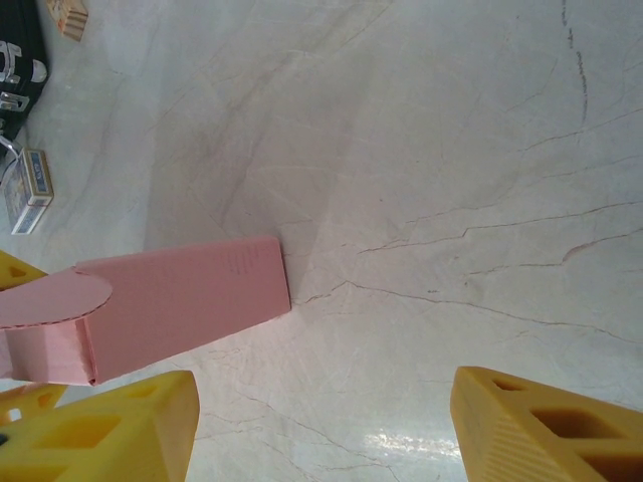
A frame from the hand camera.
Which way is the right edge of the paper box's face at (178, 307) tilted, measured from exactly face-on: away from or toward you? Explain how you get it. Normal (right, down, forward): x=0.79, y=-0.11, z=-0.60
Result: away
